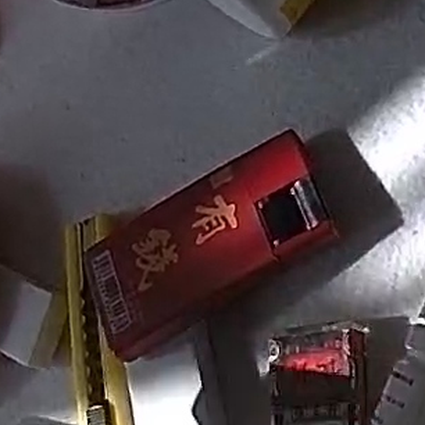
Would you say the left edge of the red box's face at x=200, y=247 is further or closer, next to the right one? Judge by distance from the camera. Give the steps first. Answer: Normal (right, down, forward): [-0.42, -0.35, -0.84]
Result: further
